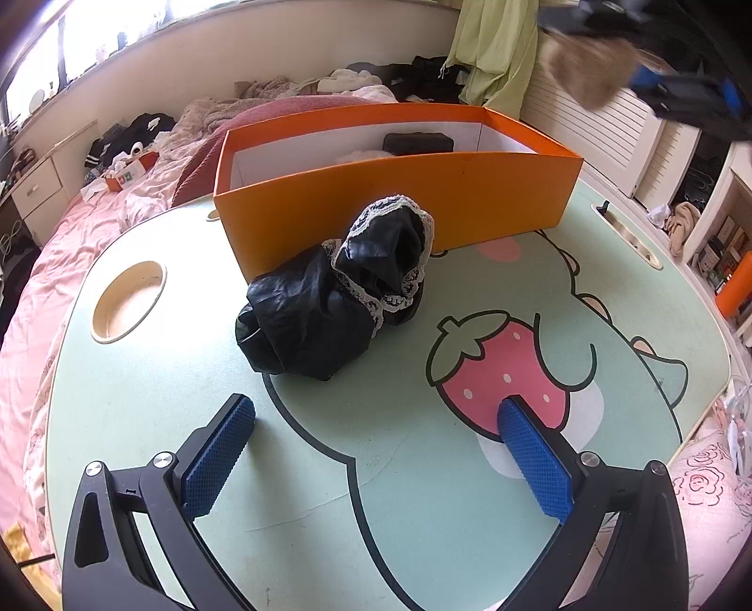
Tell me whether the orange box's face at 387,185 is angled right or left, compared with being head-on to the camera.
Right
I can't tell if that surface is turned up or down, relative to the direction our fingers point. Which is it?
Down
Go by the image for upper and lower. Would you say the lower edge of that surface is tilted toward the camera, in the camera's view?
No
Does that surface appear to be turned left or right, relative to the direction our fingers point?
Right
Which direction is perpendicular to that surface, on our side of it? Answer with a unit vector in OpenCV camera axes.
x=0.34, y=0.74, z=-0.57
